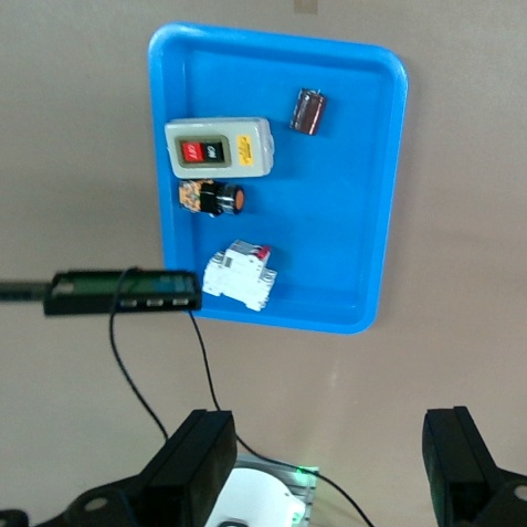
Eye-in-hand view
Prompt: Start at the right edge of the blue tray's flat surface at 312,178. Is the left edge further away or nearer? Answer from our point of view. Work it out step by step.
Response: Normal (right, down, forward): [-0.24, 0.40, -0.89]
Result: Further away.

